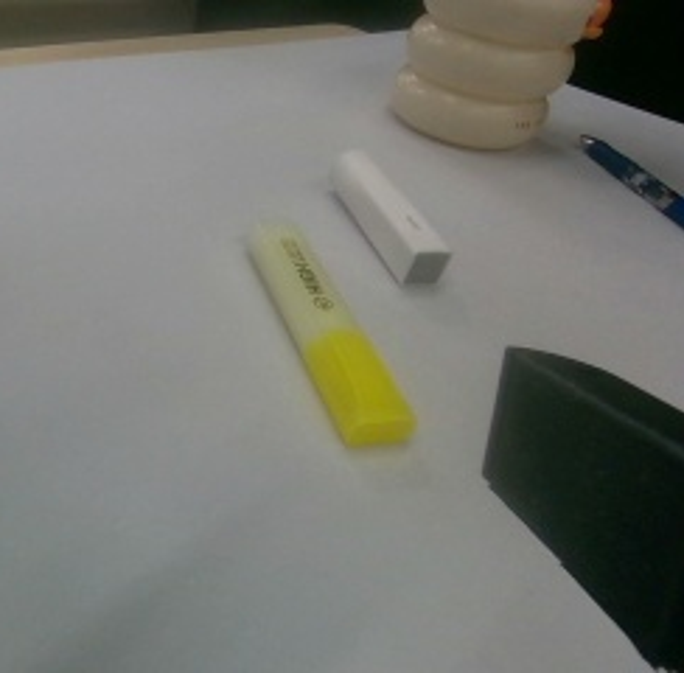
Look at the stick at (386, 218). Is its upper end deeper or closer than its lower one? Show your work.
Ends: upper (338, 156); lower (435, 281)
Axis, lower to upper (right, down, forward): [-0.37, -0.70, 0.61]
Result: Deeper.

